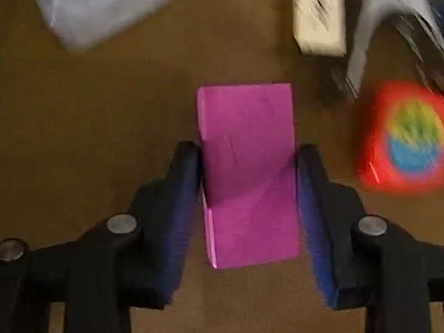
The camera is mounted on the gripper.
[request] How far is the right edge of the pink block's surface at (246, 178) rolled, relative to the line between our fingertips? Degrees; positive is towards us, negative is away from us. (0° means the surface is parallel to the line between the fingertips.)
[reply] -8
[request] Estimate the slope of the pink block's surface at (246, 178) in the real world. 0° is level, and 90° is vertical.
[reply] 6°
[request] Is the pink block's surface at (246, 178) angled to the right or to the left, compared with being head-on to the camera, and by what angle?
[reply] 9° right
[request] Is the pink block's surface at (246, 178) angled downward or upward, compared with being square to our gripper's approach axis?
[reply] up
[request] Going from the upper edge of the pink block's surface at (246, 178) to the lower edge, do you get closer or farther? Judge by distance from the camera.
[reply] farther
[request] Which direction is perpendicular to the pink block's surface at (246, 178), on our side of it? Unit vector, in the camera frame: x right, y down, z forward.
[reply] (0.09, 0.15, -0.98)
